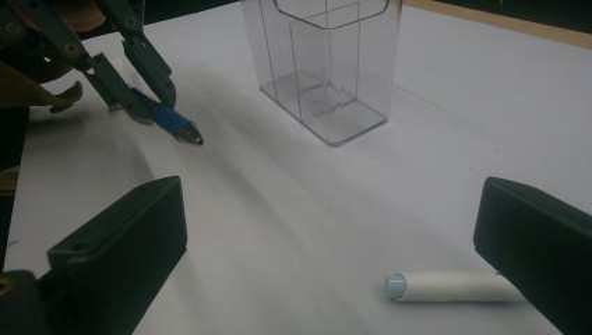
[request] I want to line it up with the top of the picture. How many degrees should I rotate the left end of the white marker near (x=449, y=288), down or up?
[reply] 0°
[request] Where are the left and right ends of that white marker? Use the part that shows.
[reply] (x=386, y=288) and (x=523, y=288)
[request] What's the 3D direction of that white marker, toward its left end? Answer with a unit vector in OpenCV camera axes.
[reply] [-1.00, 0.03, 0.08]
